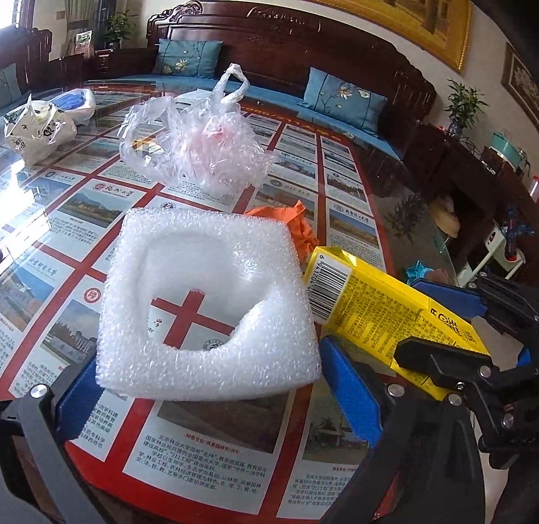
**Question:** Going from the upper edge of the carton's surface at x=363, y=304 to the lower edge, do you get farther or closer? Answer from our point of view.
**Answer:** farther

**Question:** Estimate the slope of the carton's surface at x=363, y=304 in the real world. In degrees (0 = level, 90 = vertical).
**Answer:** 74 degrees

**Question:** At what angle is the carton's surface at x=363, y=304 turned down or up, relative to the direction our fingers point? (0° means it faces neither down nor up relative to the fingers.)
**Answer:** down by 7 degrees

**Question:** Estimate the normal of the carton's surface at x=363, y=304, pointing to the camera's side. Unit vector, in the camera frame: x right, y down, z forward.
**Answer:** x=-0.46, y=0.27, z=-0.85

